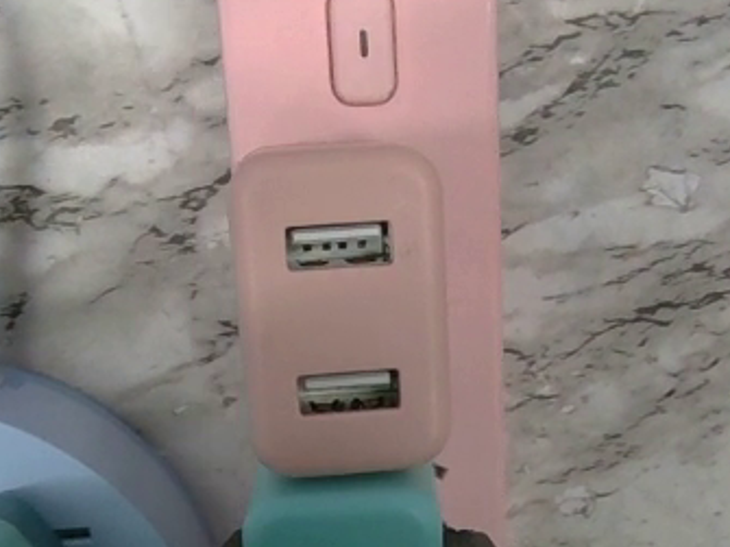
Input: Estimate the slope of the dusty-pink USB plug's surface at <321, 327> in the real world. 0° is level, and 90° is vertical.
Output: 5°.
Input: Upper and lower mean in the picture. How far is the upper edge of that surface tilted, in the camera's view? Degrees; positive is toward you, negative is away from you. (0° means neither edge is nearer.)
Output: 9
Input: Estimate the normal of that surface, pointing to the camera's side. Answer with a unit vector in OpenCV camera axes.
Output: [0.01, 0.10, -0.99]
